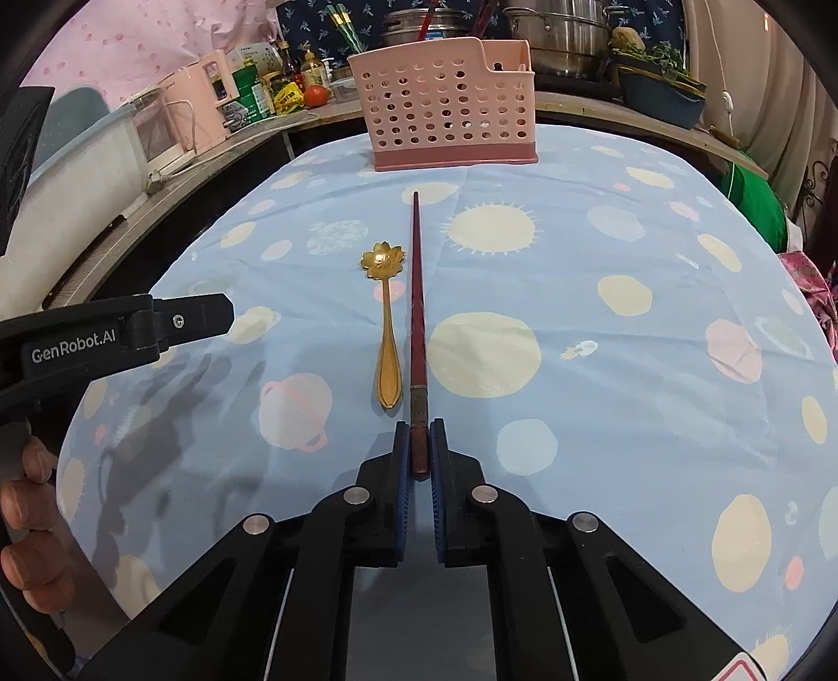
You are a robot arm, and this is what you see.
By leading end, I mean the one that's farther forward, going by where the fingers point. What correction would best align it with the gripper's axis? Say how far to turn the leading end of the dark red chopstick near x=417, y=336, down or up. Turn it 36° down
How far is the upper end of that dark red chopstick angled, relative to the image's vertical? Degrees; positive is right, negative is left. -1
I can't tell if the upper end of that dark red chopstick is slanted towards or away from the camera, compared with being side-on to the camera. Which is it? Away from the camera
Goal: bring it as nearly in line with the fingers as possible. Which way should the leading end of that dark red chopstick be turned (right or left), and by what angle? Turn it 2° right
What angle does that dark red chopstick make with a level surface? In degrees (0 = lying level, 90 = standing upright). 1°
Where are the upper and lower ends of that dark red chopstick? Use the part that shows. x=415, y=192 and x=420, y=481
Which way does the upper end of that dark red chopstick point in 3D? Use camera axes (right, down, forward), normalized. [-0.02, -0.75, 0.66]
